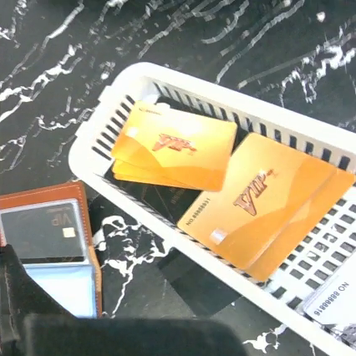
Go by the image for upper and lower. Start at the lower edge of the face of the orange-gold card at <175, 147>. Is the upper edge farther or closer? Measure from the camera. farther
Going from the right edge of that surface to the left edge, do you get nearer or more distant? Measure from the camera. more distant
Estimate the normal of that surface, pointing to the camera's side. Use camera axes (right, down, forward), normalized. x=-0.25, y=-0.24, z=-0.94
